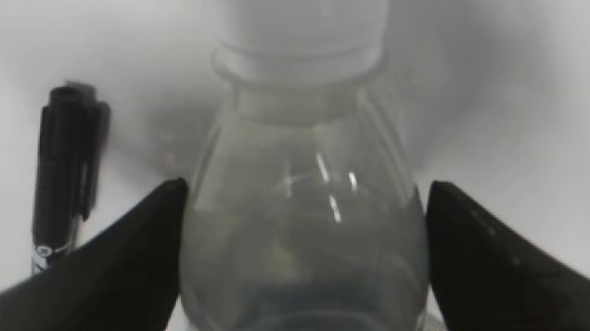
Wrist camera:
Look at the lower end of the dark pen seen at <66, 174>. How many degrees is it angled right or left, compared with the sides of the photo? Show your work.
Ends: lower <48, 272>; upper <83, 85>
Result: left by 10°

